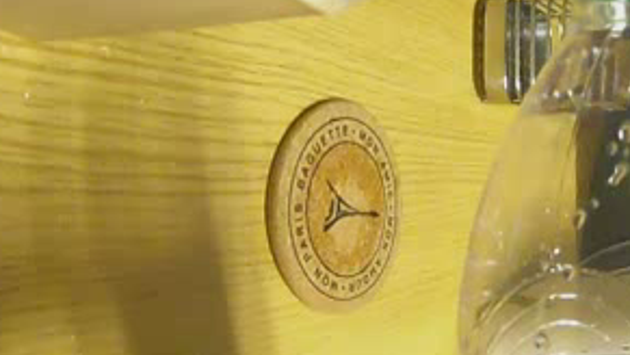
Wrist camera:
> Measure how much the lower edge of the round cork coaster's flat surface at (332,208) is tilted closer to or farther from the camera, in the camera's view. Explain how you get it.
Normal (right, down, forward): [0.79, -0.05, -0.61]
Result: Closer to the camera by 3°
